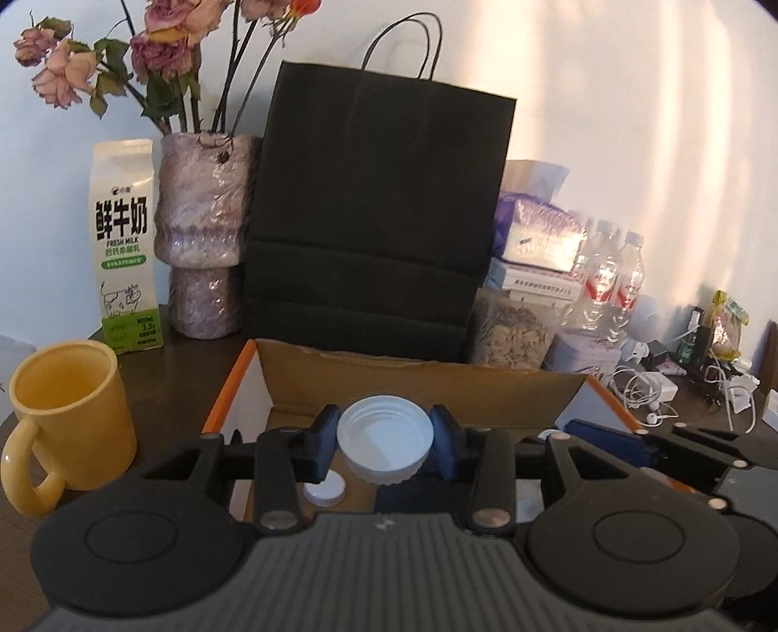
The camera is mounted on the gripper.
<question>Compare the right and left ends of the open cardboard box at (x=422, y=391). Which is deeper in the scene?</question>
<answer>the right end</answer>
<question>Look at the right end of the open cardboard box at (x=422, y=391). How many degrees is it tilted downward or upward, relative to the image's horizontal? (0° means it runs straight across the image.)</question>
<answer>4° downward</answer>
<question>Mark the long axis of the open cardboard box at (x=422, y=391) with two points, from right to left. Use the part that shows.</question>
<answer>(x=638, y=399) and (x=206, y=367)</answer>
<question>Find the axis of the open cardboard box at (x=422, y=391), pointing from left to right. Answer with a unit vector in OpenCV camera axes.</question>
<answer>x=0.98, y=0.12, z=0.15</answer>
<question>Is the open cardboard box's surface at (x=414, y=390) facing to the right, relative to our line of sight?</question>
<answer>yes</answer>
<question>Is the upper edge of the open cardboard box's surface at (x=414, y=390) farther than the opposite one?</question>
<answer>no</answer>
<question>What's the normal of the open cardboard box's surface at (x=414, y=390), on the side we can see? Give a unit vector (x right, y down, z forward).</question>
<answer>x=0.09, y=0.41, z=-0.91</answer>
